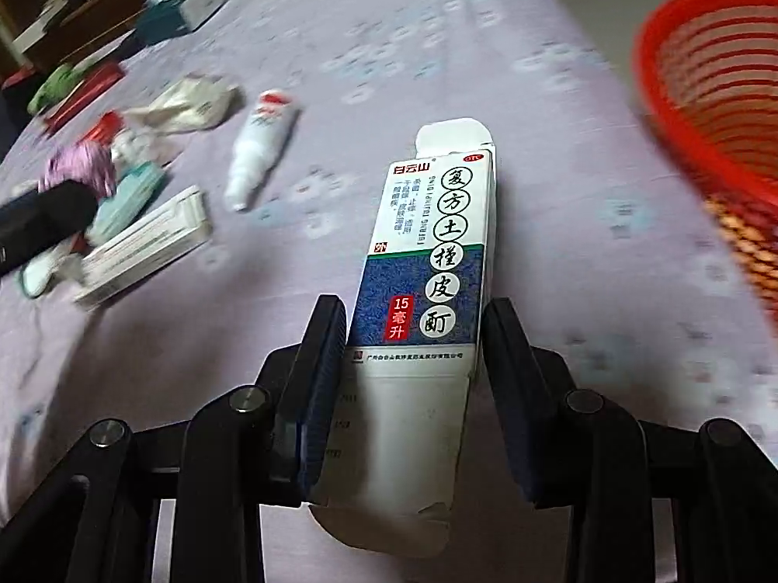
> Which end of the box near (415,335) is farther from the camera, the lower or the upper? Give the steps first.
Ends: upper (456,116); lower (368,549)
Axis, lower to upper (right, down, forward): (0.21, -0.84, 0.50)
Result: The upper end.
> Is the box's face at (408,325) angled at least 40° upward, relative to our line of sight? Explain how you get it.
Normal (right, down, forward): (-0.32, -0.55, -0.77)
Result: No.
